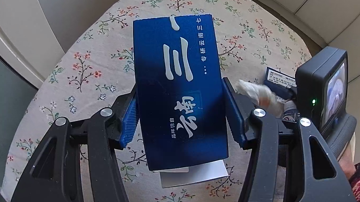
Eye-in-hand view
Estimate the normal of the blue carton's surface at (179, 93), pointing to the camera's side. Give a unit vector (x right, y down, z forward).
x=0.11, y=0.10, z=-0.99
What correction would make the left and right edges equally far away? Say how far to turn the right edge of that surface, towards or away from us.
Turn it 6° towards us.
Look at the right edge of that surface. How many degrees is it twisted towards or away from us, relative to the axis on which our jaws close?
7° away from us.
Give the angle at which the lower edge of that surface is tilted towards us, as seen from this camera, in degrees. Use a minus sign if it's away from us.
-3
